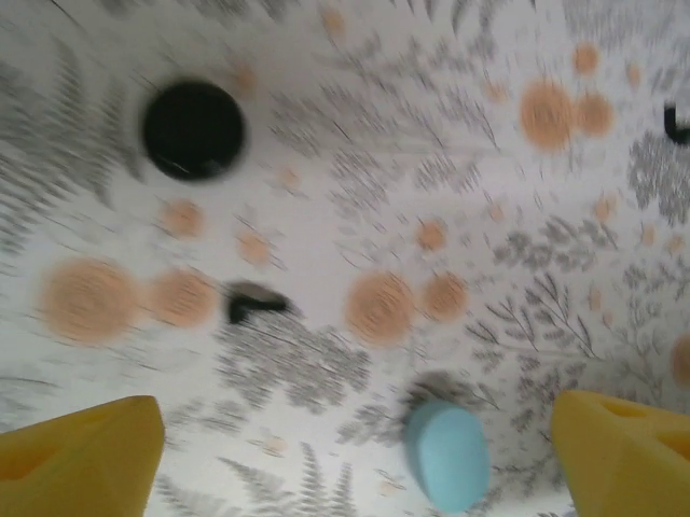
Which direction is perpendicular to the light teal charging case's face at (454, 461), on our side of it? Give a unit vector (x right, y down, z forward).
x=0.28, y=-0.02, z=-0.96
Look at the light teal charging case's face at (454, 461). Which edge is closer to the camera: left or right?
The left edge.
